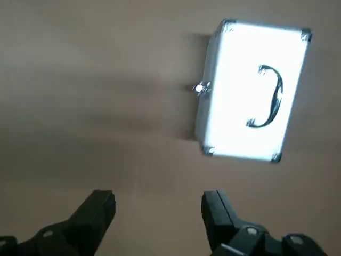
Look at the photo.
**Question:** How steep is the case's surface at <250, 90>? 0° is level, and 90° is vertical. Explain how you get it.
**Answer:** Normal (right, down, forward): (-0.07, 0.21, -0.98)
Up: (-0.02, 0.22, -0.98)
Result: 3 deg.

